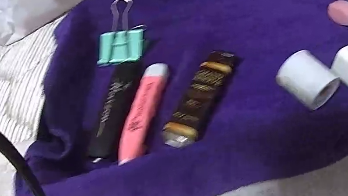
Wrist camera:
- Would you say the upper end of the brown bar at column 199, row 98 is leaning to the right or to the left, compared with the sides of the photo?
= right
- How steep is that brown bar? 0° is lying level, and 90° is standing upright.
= 1°
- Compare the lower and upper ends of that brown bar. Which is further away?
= upper
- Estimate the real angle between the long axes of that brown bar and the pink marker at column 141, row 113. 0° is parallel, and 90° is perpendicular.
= 11°
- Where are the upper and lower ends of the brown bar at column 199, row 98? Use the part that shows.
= column 226, row 49 and column 176, row 149
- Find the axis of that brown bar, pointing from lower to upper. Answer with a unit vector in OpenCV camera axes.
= x=0.43, y=-0.74, z=0.52
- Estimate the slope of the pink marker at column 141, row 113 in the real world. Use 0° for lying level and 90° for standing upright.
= 2°
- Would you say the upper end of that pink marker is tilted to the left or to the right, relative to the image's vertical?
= right
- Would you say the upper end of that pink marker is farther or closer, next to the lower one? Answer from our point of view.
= farther
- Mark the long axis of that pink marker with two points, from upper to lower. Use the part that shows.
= column 161, row 62 and column 125, row 166
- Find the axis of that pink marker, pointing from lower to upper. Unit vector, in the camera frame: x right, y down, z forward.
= x=0.25, y=-0.77, z=0.59
